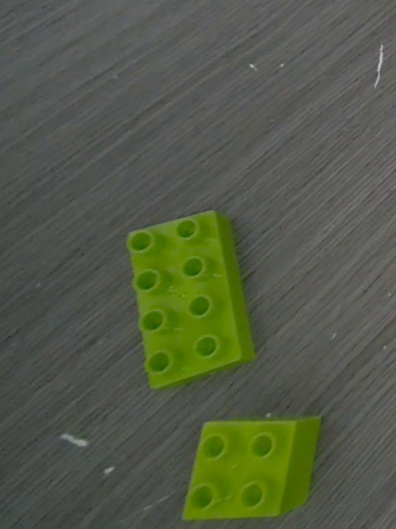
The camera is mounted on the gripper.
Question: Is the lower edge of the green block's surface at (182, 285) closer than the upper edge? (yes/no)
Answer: Yes.

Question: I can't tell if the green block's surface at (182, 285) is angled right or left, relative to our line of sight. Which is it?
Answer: Left.

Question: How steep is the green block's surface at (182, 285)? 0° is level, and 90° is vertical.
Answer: 3 degrees.

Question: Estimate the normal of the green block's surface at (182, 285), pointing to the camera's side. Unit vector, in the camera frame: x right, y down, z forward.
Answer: x=-0.56, y=-0.16, z=-0.81

